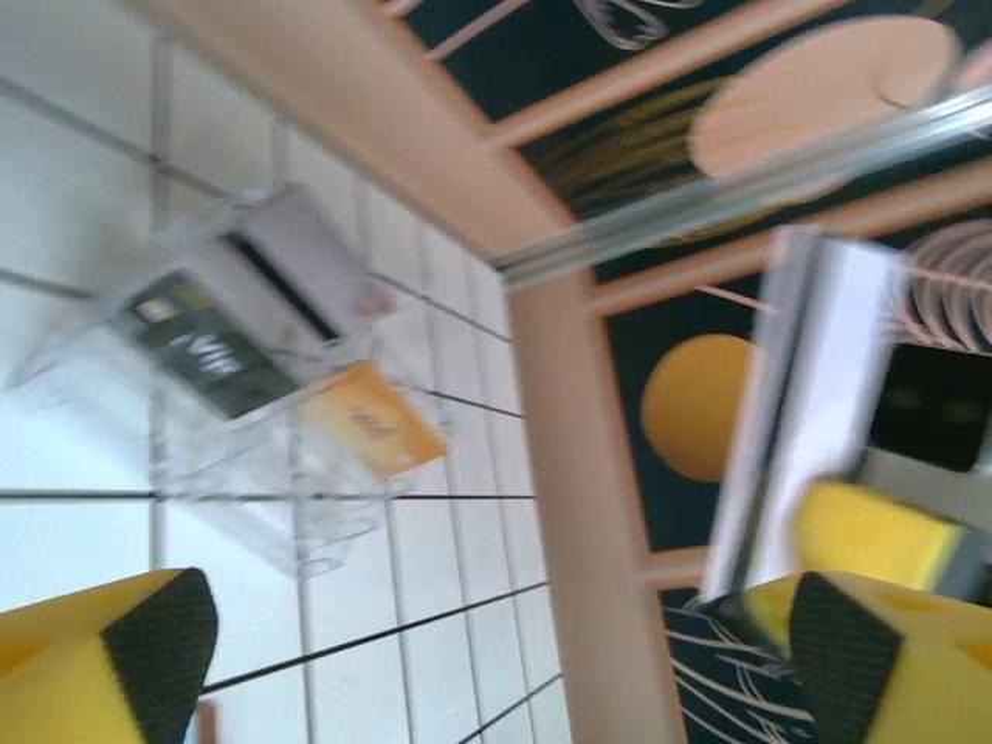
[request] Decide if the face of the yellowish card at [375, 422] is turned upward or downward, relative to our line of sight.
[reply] downward
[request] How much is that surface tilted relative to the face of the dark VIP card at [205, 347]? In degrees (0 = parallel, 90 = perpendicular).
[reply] 3 degrees
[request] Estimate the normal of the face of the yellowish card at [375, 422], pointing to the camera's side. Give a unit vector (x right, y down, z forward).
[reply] (0.17, 0.63, -0.76)
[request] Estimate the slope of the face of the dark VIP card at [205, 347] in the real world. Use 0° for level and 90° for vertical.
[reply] 75 degrees
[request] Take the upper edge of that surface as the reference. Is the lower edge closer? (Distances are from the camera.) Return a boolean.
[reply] false
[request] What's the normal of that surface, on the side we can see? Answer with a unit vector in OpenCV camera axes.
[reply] (0.11, 0.63, -0.77)
